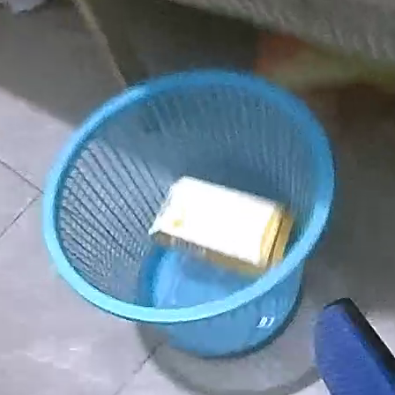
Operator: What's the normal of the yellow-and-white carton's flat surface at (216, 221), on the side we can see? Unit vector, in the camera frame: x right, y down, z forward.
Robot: [-0.12, -0.55, -0.83]
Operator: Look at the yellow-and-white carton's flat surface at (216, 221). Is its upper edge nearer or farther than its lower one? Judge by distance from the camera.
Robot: farther
